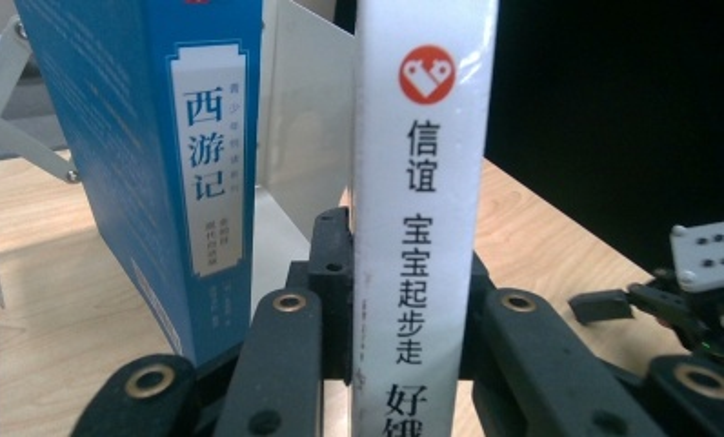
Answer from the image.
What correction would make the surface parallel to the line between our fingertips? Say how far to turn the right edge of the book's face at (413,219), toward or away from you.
Turn it away from me by 1 degree
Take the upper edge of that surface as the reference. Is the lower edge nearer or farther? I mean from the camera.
Farther
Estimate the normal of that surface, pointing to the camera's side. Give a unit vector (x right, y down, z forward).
x=0.04, y=0.24, z=-0.97
